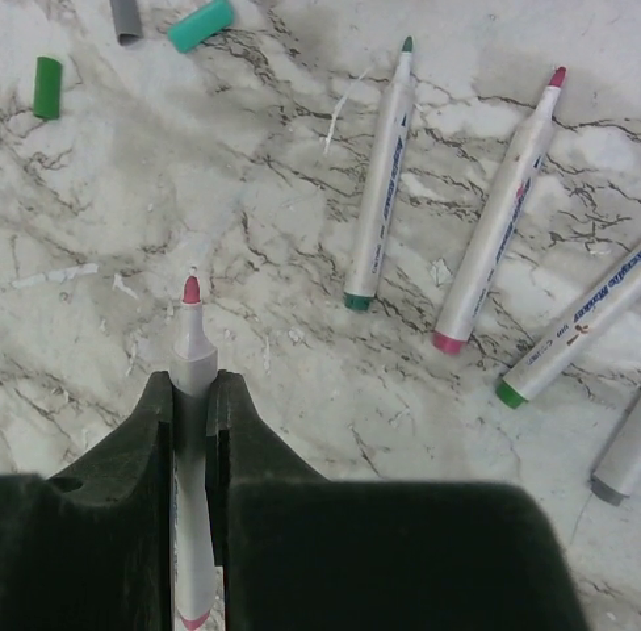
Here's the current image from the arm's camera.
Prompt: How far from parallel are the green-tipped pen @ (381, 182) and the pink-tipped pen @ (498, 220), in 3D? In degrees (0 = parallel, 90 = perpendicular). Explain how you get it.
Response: Ends: lower (355, 310); upper (410, 37)
Axis, upper to lower (right, down, forward): x=-0.19, y=0.97, z=0.12
Other ends: upper (561, 66); lower (444, 351)
Other axis, lower to upper: x=0.32, y=-0.93, z=-0.17
Result: 8°

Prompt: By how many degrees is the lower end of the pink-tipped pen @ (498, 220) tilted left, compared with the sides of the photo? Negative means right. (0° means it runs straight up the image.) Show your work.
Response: Ends: lower (444, 351); upper (561, 66)
Result: 22

